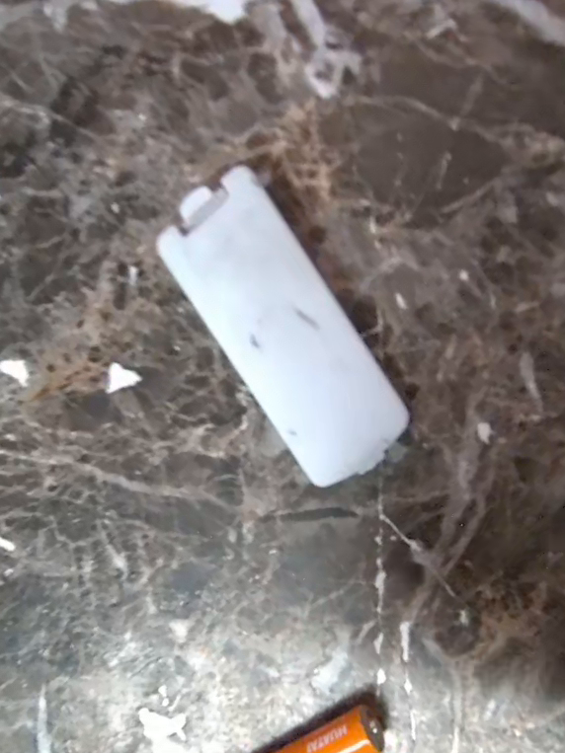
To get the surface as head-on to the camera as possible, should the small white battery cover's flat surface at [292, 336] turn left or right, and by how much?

turn it 12 degrees right

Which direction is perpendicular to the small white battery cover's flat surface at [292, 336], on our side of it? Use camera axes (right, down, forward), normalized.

(-0.22, 0.05, -0.97)

